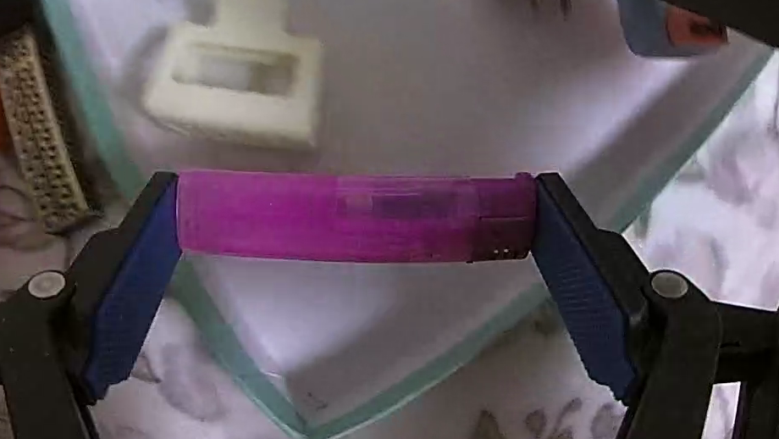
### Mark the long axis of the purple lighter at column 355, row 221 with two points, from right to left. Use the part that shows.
column 535, row 219 and column 175, row 209

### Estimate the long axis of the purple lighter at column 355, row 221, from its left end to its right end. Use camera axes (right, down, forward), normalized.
(0.99, 0.02, 0.10)

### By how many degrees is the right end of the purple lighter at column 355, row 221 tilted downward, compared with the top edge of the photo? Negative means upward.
2

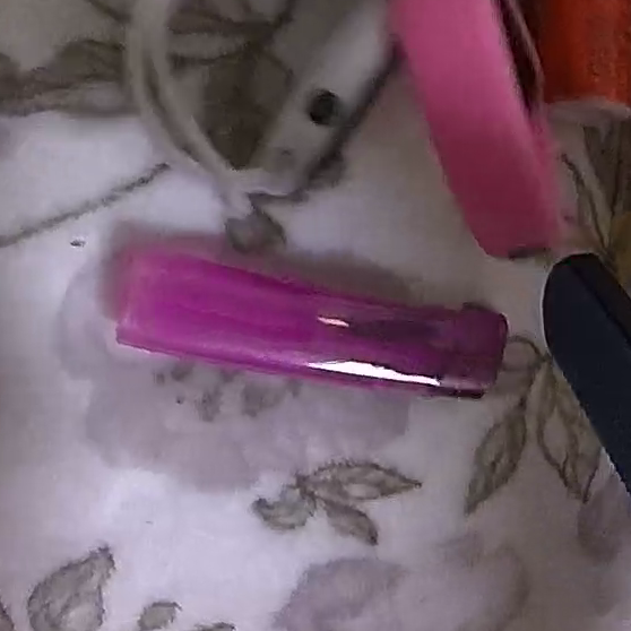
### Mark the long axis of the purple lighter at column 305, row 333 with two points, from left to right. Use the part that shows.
column 113, row 283 and column 501, row 368

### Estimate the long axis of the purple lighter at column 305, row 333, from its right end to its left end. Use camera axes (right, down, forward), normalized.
(-0.93, -0.22, -0.31)

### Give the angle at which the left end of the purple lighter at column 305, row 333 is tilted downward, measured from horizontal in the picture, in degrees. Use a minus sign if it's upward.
-12

